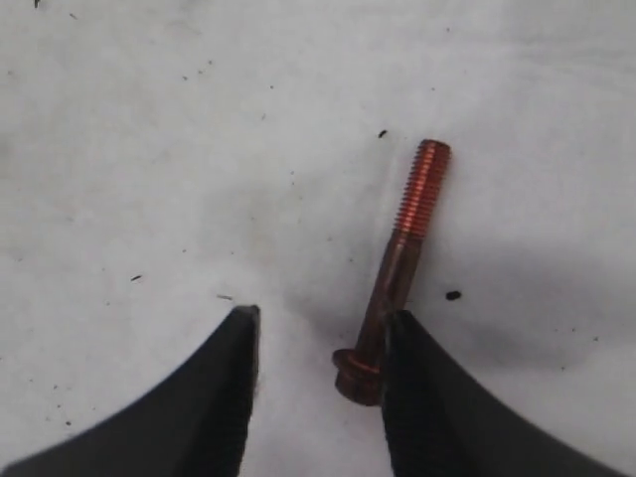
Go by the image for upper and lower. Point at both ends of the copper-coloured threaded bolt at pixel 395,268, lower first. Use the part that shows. 349,399 and 440,142
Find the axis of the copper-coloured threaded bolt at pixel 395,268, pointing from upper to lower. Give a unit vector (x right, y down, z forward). (-0.32, 0.94, 0.13)
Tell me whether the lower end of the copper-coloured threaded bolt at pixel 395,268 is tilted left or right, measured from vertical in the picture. left
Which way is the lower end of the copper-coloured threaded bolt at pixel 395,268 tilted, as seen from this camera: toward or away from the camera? away
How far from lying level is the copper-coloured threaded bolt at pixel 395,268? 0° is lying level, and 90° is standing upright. 3 degrees
